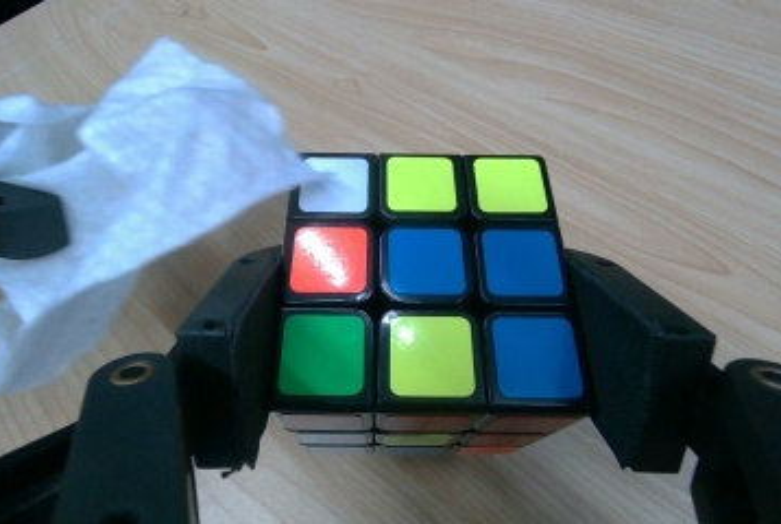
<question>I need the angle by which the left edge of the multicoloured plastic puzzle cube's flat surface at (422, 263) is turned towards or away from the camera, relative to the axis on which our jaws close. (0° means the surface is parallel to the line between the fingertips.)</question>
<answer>Away by 2 degrees.</answer>
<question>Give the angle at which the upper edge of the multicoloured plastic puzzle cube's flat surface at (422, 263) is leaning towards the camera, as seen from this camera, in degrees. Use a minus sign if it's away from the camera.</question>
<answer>-26</answer>
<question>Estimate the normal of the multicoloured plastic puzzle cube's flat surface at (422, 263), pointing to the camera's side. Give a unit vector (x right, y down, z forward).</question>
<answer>x=0.02, y=-0.43, z=-0.90</answer>
